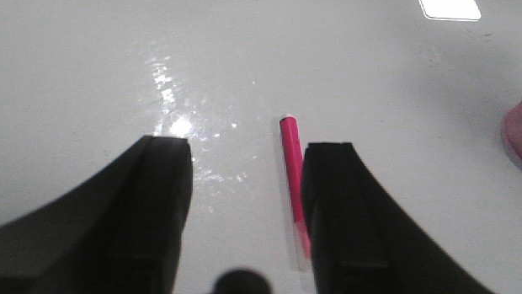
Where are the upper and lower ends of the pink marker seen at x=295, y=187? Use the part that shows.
x=288, y=114 and x=304, y=268
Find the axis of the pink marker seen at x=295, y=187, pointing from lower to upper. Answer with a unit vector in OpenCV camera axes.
(-0.06, -0.95, 0.31)
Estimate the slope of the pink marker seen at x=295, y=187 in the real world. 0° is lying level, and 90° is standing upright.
8 deg
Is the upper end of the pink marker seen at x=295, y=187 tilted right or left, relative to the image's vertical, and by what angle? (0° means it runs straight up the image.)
6 deg left
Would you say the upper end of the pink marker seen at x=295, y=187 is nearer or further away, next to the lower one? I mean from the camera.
further away
